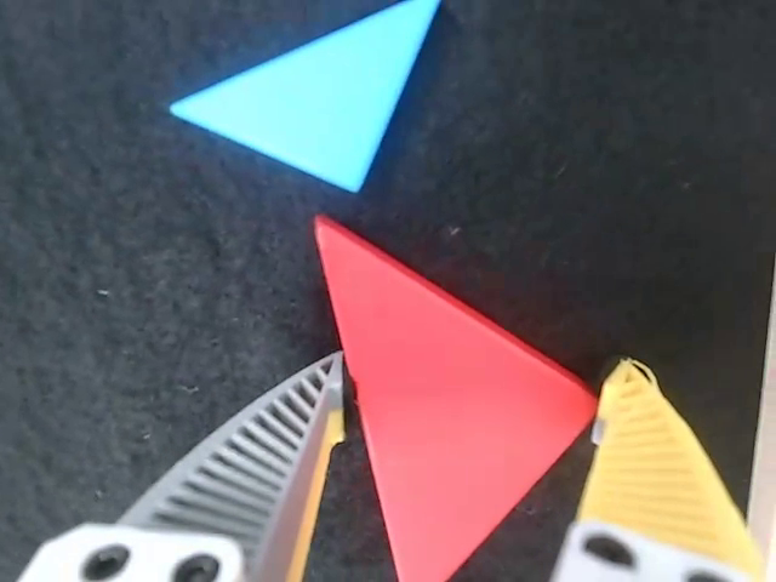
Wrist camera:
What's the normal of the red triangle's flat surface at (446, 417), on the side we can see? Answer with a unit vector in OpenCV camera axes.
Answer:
(-0.01, 0.37, -0.93)
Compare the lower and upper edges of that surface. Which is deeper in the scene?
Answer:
Lower
